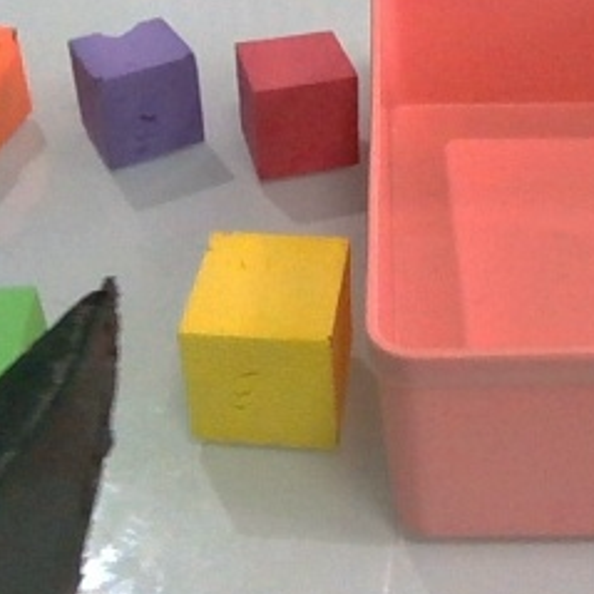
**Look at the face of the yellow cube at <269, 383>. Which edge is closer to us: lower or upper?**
The upper edge.

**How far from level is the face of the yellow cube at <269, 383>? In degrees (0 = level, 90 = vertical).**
88°.

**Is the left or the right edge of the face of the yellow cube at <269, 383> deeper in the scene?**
The left edge.

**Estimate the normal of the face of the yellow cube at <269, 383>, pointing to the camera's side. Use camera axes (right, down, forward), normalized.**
[-0.16, 0.69, -0.70]

